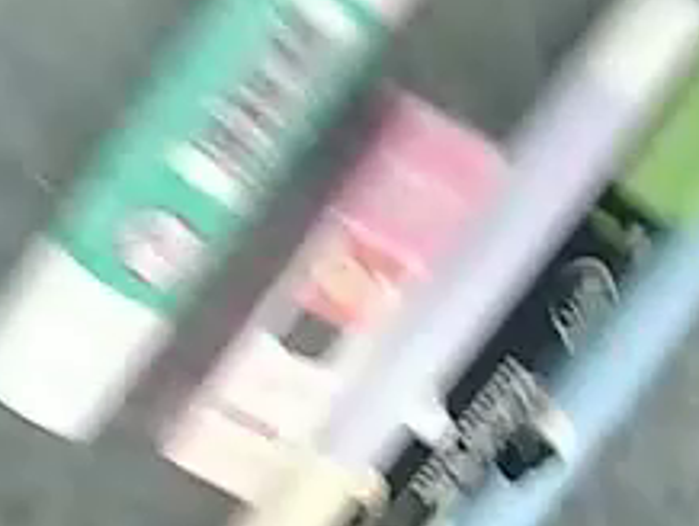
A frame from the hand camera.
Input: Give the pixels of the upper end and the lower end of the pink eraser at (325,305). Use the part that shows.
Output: (465,122) and (193,479)
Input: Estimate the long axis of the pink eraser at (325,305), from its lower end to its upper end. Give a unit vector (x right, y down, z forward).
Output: x=0.59, y=-0.81, z=0.01
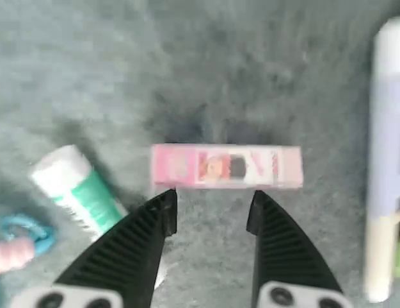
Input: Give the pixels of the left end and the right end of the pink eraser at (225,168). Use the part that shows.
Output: (151,168) and (302,168)
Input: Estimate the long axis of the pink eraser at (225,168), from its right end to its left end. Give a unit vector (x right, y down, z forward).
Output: x=-1.00, y=-0.01, z=-0.10
